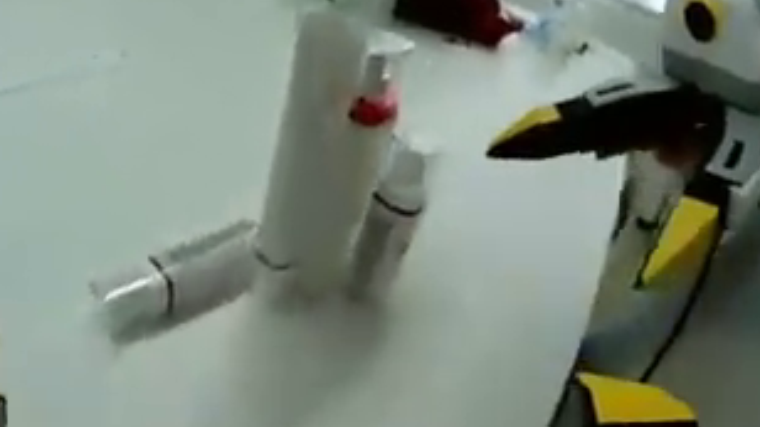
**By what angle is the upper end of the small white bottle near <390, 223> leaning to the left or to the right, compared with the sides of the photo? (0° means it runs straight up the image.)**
to the right by 22°

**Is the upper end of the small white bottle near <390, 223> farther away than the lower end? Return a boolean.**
false

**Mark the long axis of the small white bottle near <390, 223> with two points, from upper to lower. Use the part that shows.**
<419, 146> and <359, 298>

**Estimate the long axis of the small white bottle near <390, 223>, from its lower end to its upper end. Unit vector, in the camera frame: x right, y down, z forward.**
[0.30, -0.81, -0.51]

